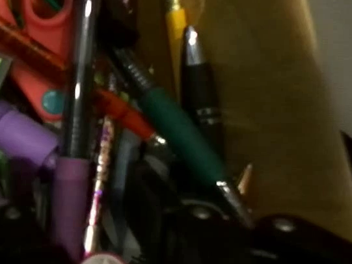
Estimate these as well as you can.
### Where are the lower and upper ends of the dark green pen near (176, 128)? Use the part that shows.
(254, 224) and (104, 41)

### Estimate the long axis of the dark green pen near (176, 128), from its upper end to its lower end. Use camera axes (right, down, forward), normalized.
x=0.59, y=0.78, z=-0.20

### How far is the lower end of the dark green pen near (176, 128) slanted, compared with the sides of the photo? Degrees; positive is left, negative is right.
-39

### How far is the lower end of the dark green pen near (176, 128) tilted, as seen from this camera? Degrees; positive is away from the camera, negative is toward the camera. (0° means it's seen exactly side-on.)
-13

